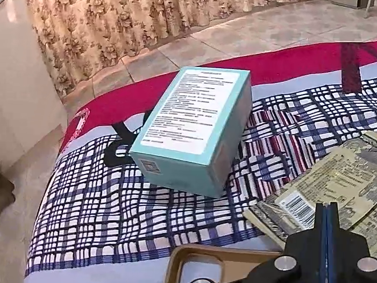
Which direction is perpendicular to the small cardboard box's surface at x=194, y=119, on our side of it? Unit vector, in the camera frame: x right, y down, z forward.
[-0.26, -0.64, -0.73]
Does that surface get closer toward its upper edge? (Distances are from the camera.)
No.
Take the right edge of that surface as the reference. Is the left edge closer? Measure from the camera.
No.
